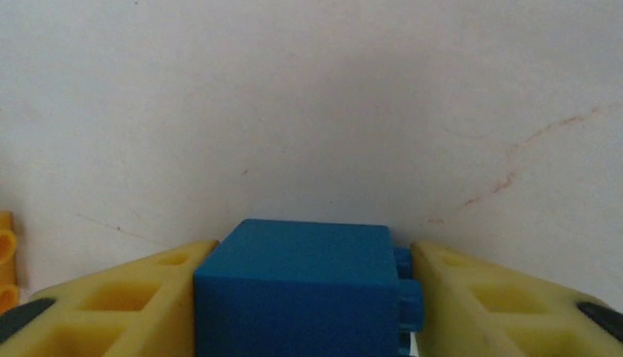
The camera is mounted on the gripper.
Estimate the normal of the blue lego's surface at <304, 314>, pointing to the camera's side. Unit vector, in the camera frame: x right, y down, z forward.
[-0.09, 0.17, -0.98]
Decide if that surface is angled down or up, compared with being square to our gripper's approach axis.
up
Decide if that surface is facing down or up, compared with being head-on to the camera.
down
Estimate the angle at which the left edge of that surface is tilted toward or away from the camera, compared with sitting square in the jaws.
away by 5°
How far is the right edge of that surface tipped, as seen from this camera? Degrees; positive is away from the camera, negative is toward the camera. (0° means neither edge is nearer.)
-7
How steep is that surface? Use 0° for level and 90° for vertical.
4°
